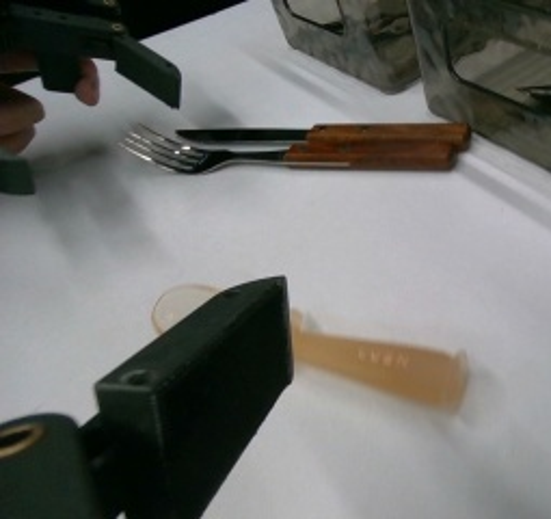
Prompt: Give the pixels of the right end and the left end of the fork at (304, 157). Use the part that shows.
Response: (454, 156) and (123, 158)

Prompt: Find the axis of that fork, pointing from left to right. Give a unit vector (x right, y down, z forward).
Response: (0.79, 0.06, -0.61)

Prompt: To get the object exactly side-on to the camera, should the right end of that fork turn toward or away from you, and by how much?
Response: turn it 38 deg away from me

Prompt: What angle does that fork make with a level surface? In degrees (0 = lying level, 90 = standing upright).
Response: 2 deg

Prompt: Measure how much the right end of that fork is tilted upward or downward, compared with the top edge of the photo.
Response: 0 deg

